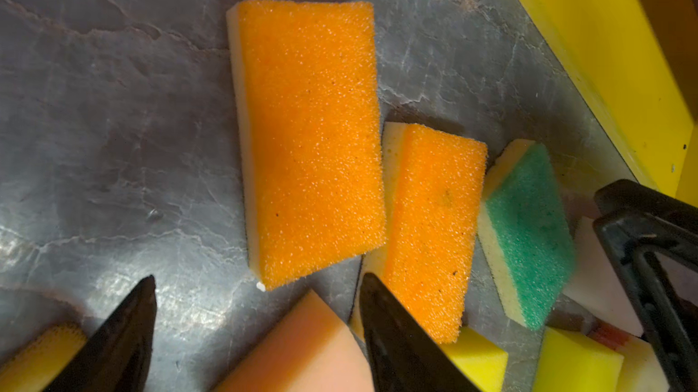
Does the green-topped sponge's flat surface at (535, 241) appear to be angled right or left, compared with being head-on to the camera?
Right

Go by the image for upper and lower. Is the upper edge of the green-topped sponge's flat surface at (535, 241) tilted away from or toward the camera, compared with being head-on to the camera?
Toward

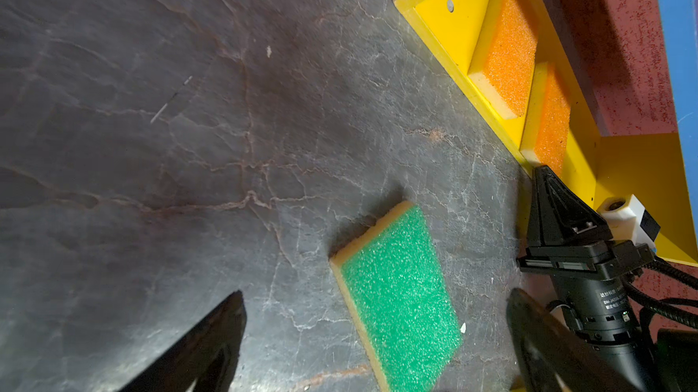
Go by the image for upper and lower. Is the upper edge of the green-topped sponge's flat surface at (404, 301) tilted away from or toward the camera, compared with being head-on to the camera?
Toward

